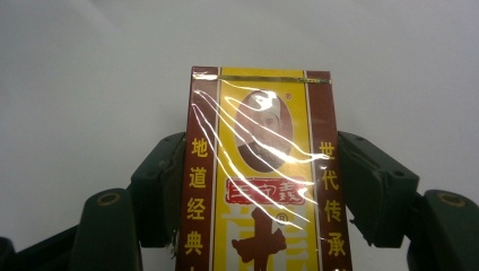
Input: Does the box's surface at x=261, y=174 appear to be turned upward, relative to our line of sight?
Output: yes
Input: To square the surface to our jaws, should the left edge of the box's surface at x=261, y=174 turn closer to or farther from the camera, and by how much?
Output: turn it farther from the camera by 1 degree
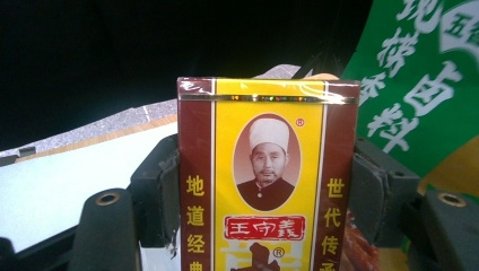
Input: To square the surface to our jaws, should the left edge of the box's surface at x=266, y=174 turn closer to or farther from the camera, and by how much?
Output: 0 degrees
